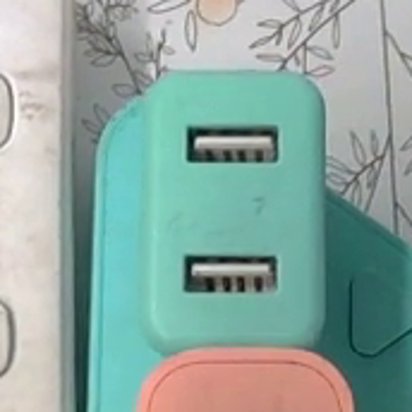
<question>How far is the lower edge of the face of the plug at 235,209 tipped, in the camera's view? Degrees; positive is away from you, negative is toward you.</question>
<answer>-19</answer>
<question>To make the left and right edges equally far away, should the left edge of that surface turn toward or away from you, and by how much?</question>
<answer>Turn it 4 degrees away from me.</answer>
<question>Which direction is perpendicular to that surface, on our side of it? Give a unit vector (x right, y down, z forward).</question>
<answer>x=0.04, y=-0.32, z=-0.95</answer>
